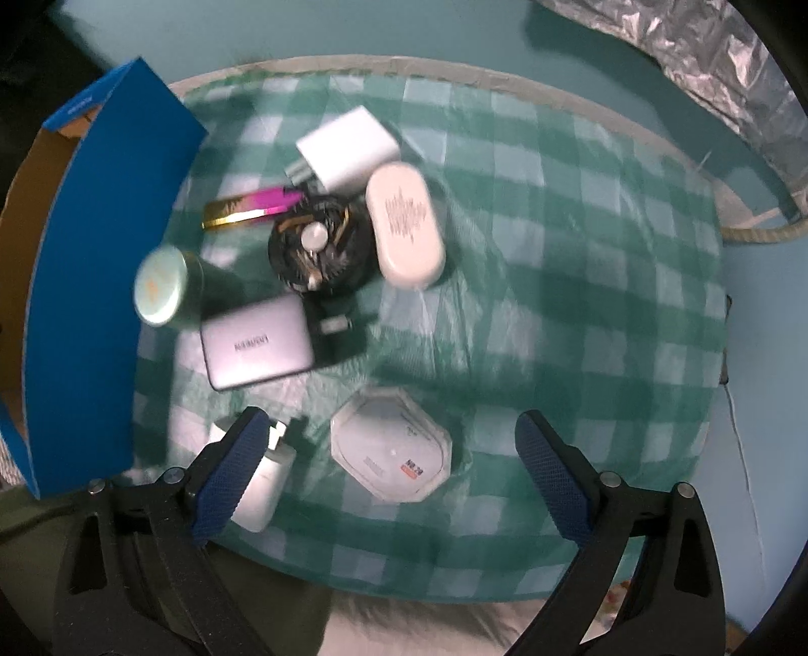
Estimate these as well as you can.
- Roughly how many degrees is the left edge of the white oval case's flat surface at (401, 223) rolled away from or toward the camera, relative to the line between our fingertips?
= Away by 2 degrees.
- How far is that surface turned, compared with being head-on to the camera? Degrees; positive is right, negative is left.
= 0
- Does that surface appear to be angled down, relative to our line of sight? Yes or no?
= No.
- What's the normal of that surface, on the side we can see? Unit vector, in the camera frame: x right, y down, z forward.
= x=0.01, y=-0.08, z=-1.00
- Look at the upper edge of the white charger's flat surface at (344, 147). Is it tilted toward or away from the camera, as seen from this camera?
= Away.
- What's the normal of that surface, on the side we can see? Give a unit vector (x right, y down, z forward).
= x=-0.01, y=-0.07, z=-1.00
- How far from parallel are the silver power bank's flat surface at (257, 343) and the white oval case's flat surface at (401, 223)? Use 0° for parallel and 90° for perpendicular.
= 2 degrees.
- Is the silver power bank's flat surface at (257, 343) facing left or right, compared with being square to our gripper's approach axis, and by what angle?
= Left by 4 degrees.
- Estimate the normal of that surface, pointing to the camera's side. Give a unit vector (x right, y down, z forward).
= x=-0.02, y=-0.07, z=-1.00
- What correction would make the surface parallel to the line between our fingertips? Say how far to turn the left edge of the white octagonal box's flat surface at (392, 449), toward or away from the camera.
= Turn it toward the camera by 4 degrees.
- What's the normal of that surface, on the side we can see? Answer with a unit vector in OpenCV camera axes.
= x=-0.02, y=-0.07, z=-1.00
